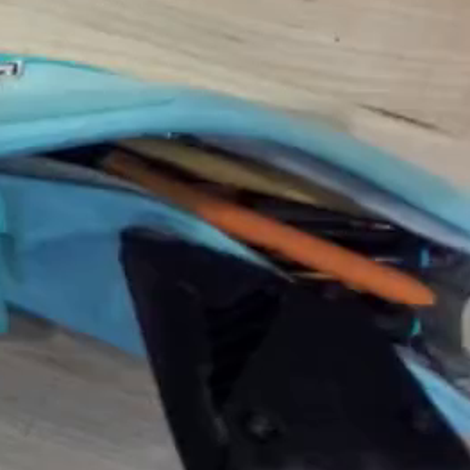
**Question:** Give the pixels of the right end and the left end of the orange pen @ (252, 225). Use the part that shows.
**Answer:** (432, 305) and (102, 159)

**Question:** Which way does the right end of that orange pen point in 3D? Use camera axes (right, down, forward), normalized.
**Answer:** [0.87, 0.41, 0.28]

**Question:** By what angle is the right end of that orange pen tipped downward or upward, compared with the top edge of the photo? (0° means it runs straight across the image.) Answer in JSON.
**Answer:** {"direction": "down", "degrees": 24}

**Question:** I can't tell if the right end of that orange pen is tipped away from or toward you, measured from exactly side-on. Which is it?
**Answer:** away

